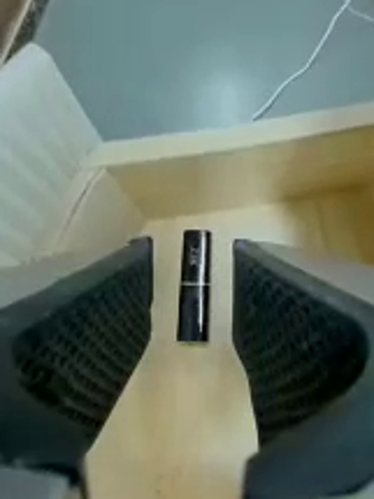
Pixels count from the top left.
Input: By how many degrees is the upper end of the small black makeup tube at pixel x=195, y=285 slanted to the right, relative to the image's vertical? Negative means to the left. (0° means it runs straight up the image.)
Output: 2
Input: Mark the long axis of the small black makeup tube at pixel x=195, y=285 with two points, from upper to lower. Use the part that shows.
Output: x=197, y=230 and x=193, y=342
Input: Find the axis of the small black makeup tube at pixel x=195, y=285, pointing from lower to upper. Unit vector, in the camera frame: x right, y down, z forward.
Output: x=0.04, y=-0.98, z=0.17
